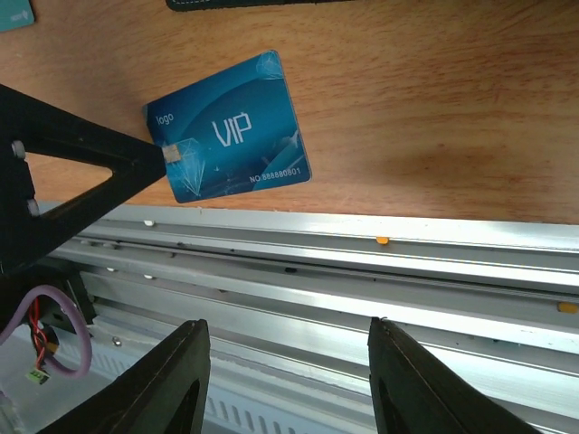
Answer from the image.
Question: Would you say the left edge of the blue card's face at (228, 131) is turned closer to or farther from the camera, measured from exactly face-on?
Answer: farther from the camera

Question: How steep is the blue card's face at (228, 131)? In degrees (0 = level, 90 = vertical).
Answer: 0°

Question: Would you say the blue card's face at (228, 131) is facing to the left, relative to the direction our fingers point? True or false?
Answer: true

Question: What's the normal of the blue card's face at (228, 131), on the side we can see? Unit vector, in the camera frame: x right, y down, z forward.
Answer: x=-0.47, y=0.38, z=-0.80

